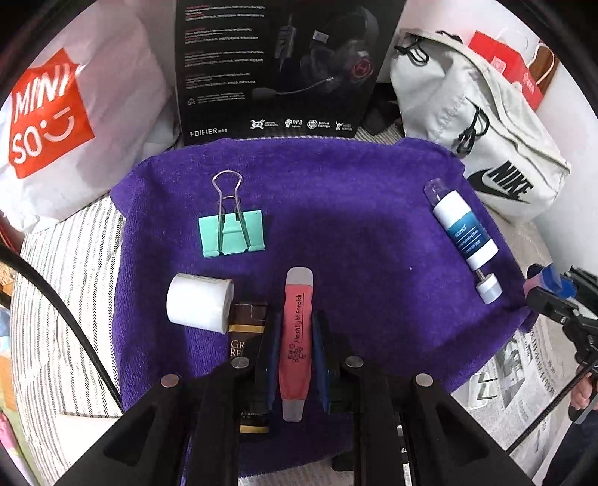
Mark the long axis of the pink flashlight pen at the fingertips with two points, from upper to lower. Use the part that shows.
(x=300, y=267) and (x=291, y=421)
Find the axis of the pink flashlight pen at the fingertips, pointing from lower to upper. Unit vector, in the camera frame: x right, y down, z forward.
[0.04, -0.79, 0.62]
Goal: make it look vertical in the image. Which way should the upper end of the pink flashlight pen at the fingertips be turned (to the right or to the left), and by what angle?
Turn it left by 3 degrees
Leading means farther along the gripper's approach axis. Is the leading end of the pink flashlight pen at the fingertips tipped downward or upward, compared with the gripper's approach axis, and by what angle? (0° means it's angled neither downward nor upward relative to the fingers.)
Up by 41 degrees
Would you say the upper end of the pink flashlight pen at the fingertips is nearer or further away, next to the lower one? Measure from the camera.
Further away
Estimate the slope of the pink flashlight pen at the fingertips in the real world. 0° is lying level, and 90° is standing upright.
4 degrees
